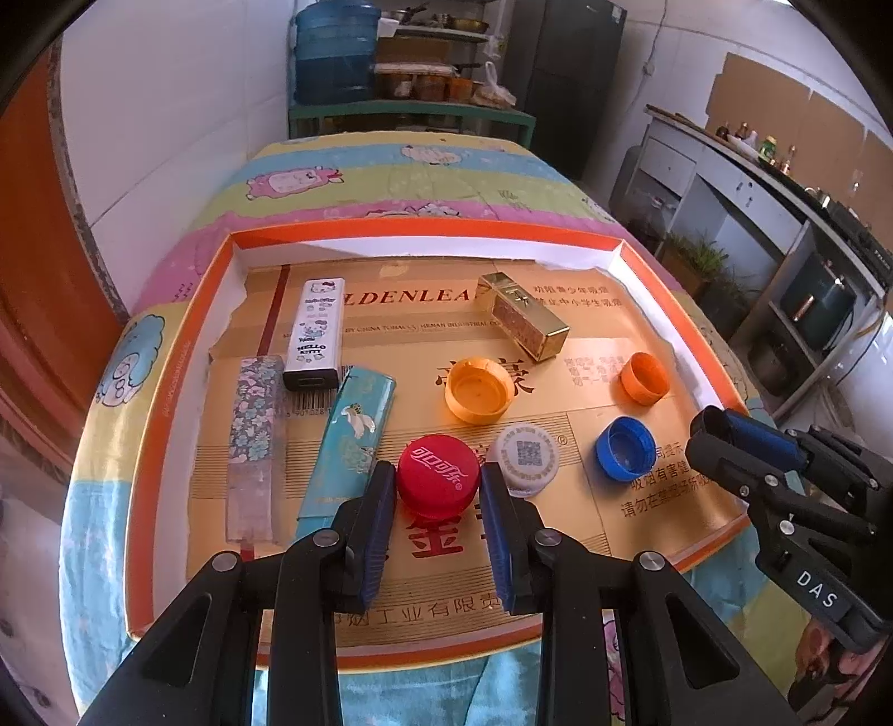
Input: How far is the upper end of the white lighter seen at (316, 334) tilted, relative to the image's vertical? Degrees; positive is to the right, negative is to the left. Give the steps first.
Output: Ends: upper (327, 275); lower (308, 393)
Result: 10
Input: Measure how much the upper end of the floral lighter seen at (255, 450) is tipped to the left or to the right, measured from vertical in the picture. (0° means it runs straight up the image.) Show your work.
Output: Ends: upper (268, 354); lower (251, 546)
Result: 5 degrees right
